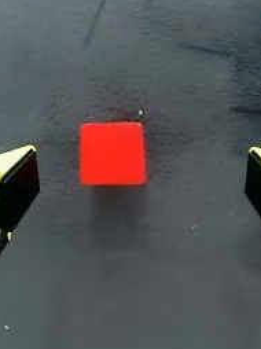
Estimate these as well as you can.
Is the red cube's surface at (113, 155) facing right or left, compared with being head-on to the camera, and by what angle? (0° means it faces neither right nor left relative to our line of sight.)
Left by 7°
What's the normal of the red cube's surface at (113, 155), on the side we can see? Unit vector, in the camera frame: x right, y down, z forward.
[-0.06, -0.06, -1.00]
